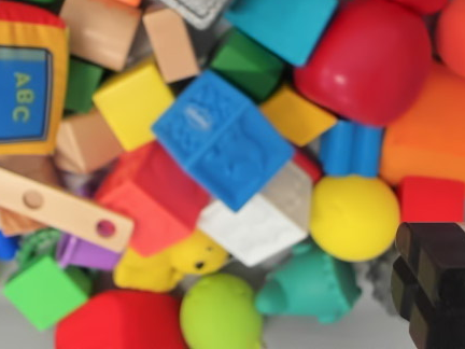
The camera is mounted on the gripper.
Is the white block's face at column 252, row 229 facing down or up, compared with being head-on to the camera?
Down.
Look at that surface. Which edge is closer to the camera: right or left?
Right.
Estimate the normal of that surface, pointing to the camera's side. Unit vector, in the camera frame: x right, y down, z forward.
[-0.18, 0.65, -0.74]
